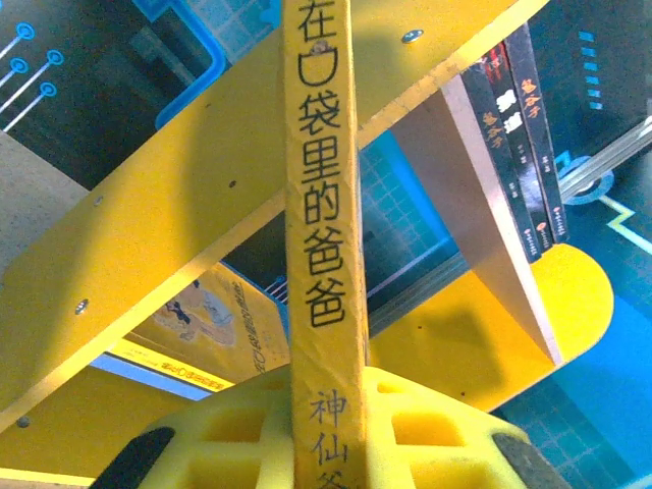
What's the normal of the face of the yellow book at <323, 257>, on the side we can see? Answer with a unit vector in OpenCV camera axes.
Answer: x=-0.04, y=-0.02, z=-1.00
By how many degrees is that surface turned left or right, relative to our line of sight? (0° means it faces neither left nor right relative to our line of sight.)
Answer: Left by 3 degrees.
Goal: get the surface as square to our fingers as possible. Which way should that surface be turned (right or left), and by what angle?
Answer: Turn it right by 1 degree.
